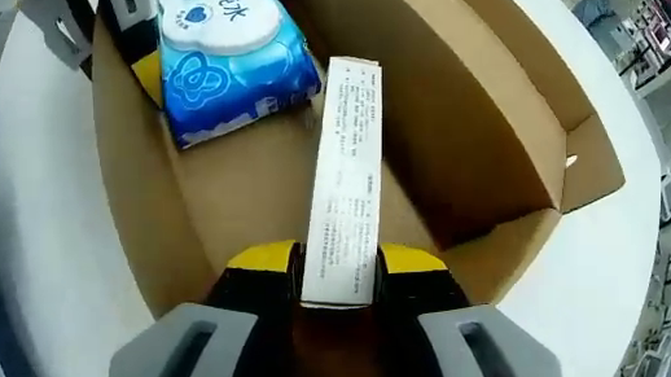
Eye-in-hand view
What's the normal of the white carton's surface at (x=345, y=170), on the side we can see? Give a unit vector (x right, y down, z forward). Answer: x=0.14, y=-0.24, z=-0.96
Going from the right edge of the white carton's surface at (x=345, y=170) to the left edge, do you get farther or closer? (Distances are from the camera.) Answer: Closer
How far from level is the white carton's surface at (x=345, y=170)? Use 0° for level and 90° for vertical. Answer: 3°
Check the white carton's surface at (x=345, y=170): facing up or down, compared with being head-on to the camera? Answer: Up
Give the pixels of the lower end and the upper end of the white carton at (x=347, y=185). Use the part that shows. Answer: (x=333, y=309) and (x=356, y=59)
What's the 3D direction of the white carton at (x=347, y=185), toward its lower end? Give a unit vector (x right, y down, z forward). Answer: x=-0.10, y=0.96, z=-0.25
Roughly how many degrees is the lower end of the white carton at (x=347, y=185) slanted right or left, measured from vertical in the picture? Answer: 5° left
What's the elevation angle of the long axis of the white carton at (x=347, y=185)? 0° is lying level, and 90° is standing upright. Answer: 1°
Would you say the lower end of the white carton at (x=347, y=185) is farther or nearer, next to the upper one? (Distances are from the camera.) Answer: Nearer
